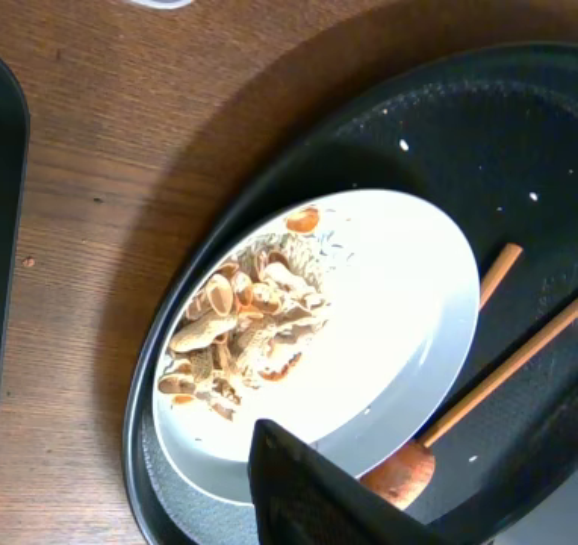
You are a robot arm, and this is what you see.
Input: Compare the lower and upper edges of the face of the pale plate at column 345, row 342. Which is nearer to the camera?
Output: The upper edge.
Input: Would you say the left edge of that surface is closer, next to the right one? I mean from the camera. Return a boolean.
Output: True
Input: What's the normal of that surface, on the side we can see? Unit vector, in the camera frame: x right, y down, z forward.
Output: (0.54, 0.39, -0.75)
